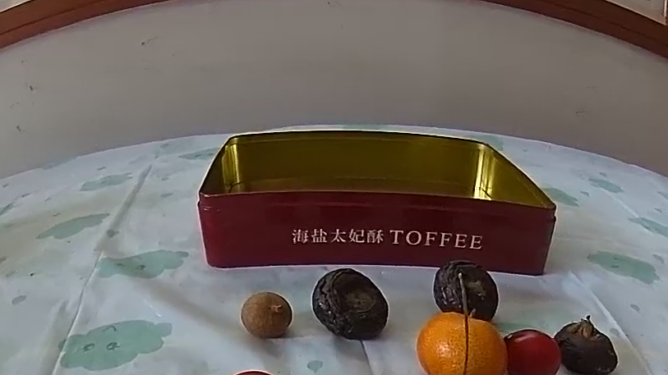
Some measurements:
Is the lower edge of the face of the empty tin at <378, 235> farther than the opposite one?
yes
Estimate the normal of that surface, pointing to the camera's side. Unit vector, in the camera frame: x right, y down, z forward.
x=0.03, y=0.28, z=-0.96
